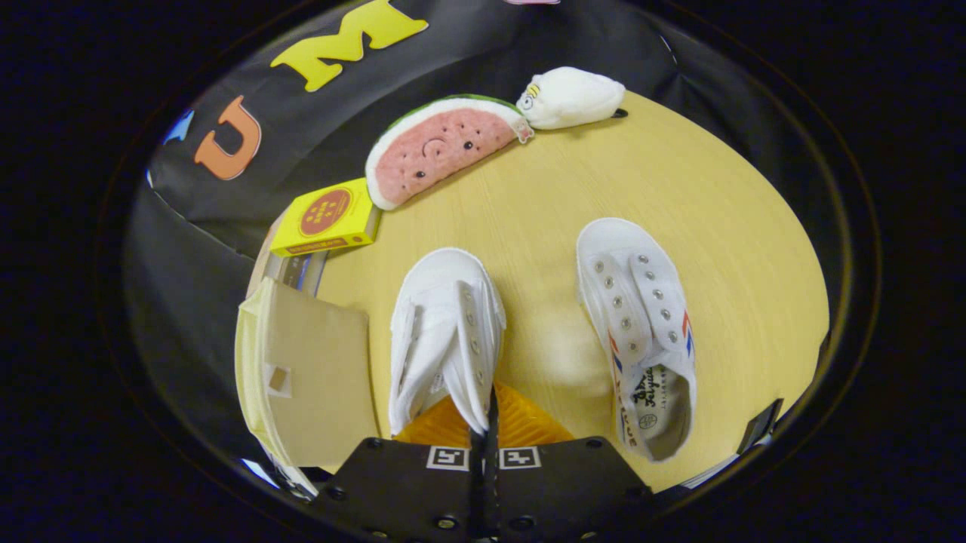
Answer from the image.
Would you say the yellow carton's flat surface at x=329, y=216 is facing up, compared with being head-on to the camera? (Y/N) Y
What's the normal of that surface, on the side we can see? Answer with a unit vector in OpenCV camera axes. [-0.05, -0.43, -0.90]
